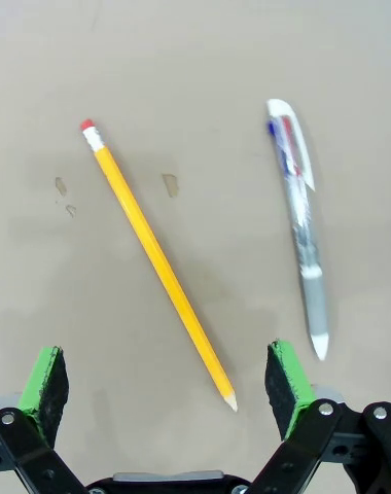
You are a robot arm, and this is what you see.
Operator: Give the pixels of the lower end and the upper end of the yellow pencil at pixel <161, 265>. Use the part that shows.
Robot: <237, 410> and <85, 121>
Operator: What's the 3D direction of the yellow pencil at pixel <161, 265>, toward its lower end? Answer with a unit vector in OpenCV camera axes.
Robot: x=0.45, y=0.88, z=0.14
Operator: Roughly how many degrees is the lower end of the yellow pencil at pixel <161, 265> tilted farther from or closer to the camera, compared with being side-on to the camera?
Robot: 10° farther from the camera
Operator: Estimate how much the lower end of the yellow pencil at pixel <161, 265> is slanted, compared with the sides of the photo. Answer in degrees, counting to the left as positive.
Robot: -28
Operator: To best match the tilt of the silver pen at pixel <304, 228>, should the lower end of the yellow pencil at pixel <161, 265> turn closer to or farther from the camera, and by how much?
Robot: 0°
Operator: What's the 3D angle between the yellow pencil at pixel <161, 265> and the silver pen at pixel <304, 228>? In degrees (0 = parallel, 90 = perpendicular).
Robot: 15°
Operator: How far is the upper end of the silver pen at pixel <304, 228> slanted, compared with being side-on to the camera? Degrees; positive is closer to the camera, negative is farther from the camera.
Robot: 8
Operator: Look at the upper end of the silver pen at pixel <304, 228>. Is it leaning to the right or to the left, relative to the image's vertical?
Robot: to the left
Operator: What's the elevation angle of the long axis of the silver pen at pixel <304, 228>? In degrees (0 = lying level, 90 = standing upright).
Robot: 1°
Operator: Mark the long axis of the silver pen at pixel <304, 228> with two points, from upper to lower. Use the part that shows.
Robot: <276, 98> and <320, 360>
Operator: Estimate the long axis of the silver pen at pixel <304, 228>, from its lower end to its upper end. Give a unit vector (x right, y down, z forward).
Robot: x=-0.20, y=-0.97, z=-0.12
